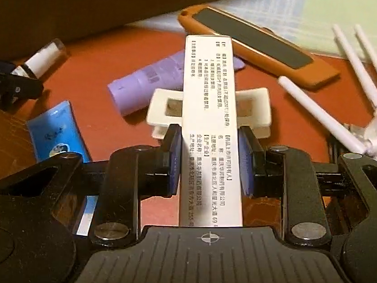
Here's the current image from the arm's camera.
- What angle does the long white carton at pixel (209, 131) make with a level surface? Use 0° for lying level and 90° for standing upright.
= 2 deg.
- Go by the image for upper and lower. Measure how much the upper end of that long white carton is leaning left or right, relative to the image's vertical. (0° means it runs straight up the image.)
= Left by 2 deg.
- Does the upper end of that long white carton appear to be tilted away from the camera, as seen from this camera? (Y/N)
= Y
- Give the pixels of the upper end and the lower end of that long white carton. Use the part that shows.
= (206, 34) and (212, 227)
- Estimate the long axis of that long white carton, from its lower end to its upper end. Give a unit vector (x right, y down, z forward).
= [0.01, -0.90, 0.43]
